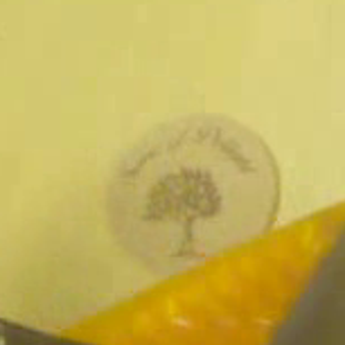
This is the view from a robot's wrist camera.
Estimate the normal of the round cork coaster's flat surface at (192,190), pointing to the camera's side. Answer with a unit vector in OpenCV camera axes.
(-0.51, -0.32, -0.79)

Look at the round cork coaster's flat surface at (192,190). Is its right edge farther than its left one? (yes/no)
no

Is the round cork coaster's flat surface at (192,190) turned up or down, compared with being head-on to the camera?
up

